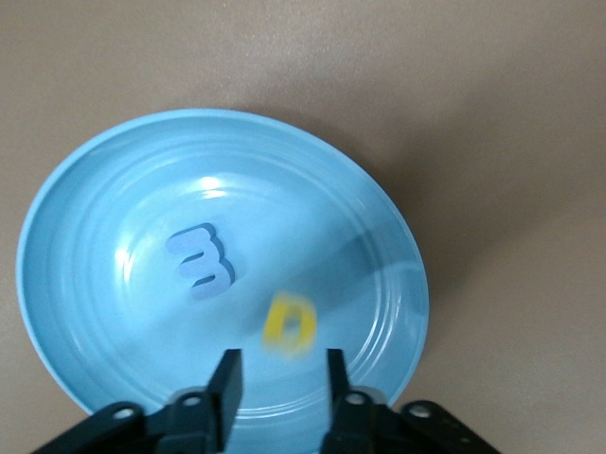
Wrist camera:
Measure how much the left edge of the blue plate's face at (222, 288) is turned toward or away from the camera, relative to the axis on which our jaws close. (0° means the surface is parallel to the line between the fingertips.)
1 degree away from the camera
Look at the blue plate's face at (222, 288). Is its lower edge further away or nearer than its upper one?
further away
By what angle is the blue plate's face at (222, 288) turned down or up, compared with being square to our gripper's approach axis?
13 degrees down
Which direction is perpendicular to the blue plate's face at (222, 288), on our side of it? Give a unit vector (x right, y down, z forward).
x=-0.03, y=0.30, z=-0.95
